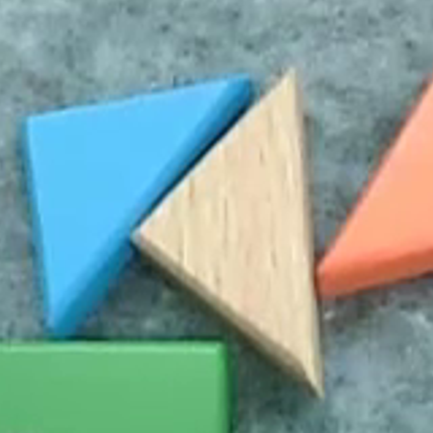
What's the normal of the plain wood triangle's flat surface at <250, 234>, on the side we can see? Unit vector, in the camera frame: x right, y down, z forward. (-0.16, -0.43, -0.89)
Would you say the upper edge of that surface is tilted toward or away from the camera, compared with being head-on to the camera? Away
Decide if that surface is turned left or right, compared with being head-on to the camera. Left
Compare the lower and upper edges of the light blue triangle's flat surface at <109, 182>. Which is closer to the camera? Lower
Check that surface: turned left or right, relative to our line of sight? Left
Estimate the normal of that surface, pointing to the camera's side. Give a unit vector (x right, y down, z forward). (-0.09, -0.41, -0.91)
